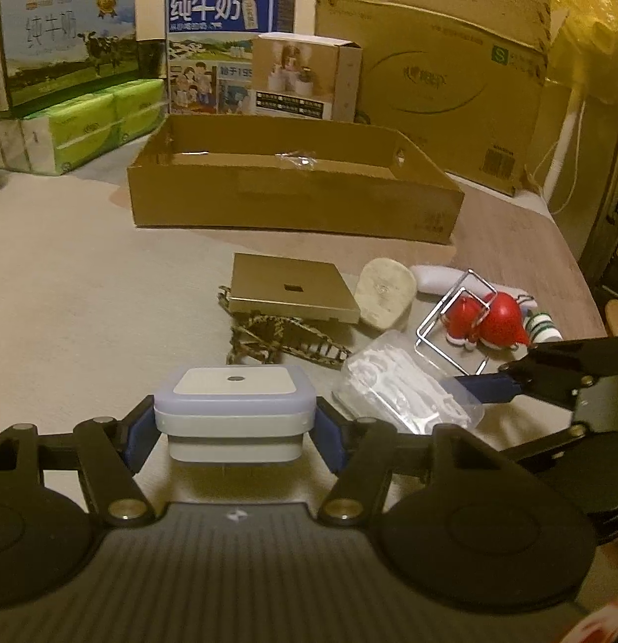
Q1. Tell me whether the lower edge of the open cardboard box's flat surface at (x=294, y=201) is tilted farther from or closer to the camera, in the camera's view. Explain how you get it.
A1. Normal (right, down, forward): x=0.12, y=0.73, z=-0.67
Result: Farther.

